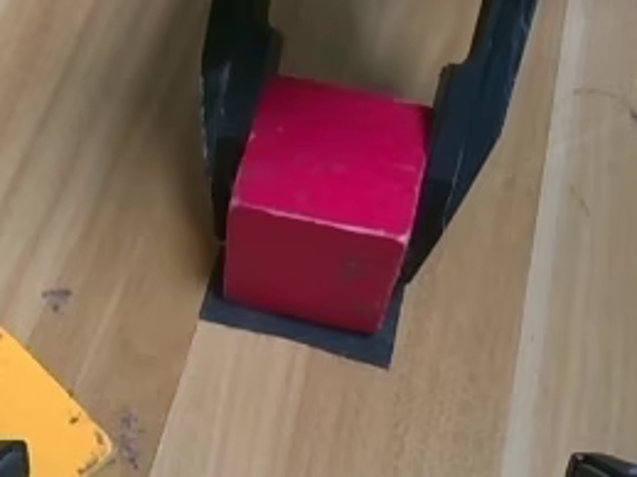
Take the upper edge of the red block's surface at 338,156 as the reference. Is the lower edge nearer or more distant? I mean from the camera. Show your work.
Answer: Normal (right, down, forward): x=0.14, y=-0.58, z=-0.80
Result: Nearer.
